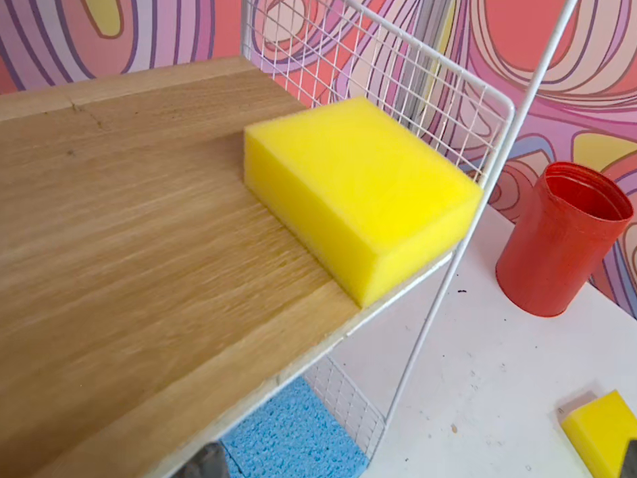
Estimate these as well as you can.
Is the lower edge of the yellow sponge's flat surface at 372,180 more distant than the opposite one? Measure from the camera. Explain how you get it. Normal (right, down, forward): [0.12, -0.69, -0.72]
Result: No
